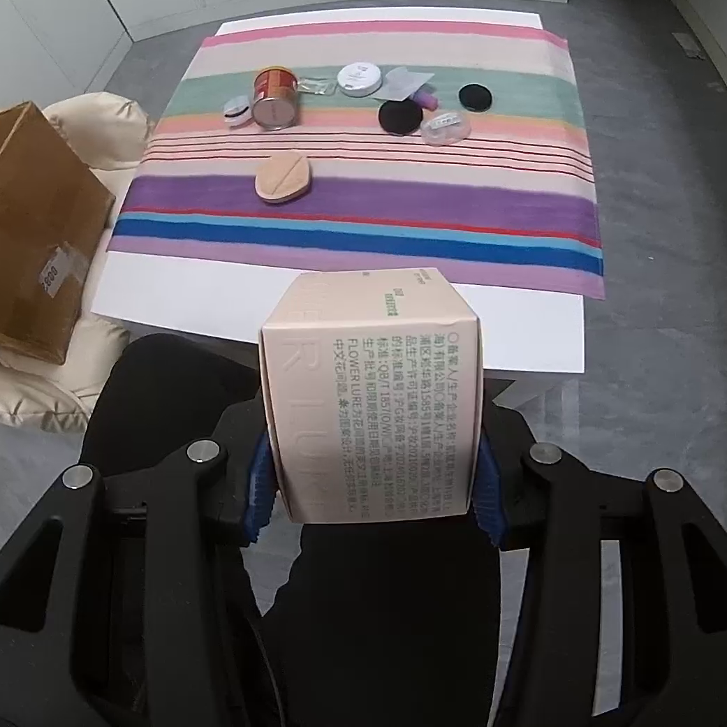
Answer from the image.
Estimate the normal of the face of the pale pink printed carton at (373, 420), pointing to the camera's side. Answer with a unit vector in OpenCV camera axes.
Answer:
x=0.00, y=0.34, z=-0.94
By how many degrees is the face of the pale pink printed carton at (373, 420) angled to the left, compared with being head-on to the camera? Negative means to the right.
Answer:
-1
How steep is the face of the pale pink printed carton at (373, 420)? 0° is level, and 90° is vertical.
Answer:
32 degrees
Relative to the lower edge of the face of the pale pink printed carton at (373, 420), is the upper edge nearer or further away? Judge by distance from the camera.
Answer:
Nearer
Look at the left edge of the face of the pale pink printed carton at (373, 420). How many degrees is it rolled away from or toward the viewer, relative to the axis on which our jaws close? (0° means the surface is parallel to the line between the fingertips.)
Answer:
0 degrees
